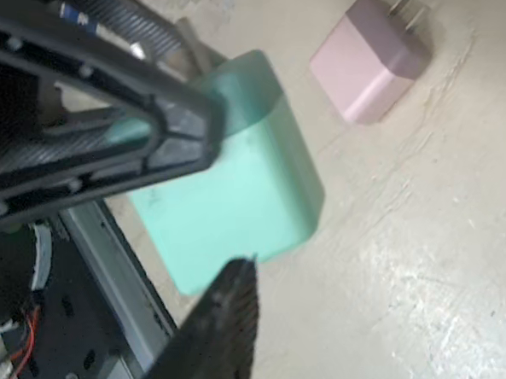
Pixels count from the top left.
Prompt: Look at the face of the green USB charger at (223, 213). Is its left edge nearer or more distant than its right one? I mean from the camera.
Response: more distant

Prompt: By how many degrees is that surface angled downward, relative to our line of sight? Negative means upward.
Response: 30

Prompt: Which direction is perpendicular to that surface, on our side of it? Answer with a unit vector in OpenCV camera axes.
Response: (-0.27, 0.45, -0.85)

